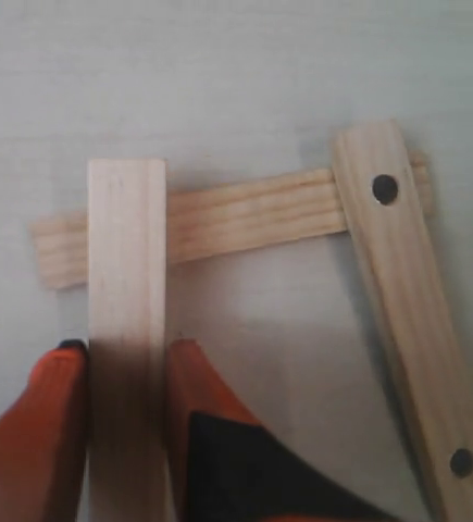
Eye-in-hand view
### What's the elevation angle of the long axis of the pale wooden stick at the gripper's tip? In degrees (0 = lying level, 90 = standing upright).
3°.

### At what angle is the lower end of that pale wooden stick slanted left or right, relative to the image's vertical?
0°.

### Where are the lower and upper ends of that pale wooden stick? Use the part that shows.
[127, 521] and [127, 160]

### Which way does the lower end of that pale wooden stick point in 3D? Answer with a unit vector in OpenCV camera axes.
[0.00, 1.00, 0.00]

